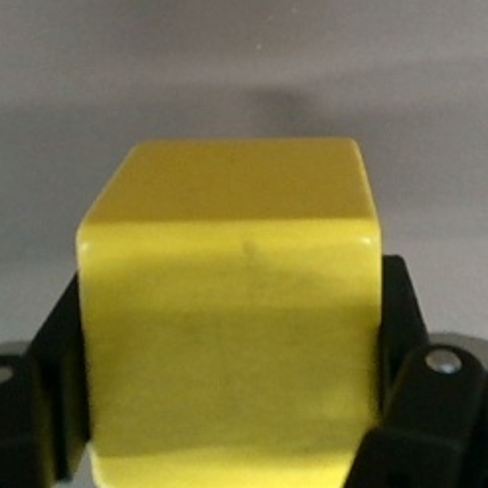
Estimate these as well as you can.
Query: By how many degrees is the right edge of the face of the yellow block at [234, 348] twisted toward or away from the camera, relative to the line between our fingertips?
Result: 2° toward.
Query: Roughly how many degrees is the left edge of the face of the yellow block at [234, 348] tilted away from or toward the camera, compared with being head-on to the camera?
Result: 6° away.
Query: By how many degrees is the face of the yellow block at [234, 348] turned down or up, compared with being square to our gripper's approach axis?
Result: 1° down.
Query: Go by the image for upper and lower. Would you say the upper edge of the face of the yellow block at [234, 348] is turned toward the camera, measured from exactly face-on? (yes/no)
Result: Yes.
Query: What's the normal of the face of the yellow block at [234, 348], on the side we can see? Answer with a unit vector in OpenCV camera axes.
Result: (-0.08, 0.40, -0.91)
